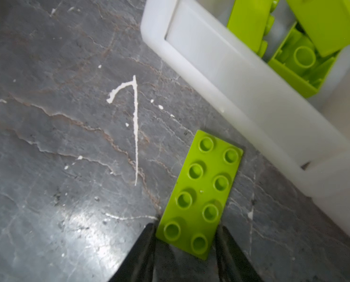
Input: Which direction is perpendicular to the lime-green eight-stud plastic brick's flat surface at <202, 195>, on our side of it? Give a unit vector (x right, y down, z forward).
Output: [-0.03, -0.19, -0.98]
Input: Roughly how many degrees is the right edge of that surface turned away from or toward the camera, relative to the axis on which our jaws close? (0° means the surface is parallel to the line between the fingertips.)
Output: 3 degrees away from the camera
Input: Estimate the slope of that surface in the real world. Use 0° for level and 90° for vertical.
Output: 2 degrees
